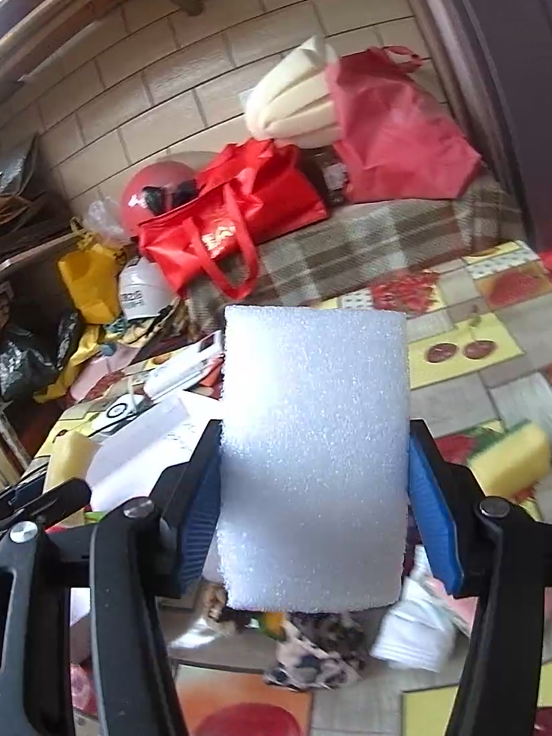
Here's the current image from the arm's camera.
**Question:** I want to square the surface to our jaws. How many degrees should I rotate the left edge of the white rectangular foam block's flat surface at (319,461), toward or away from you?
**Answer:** Turn it away from me by 2°.

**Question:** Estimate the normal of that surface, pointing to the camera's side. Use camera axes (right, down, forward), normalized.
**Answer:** [-0.06, -0.16, -0.99]

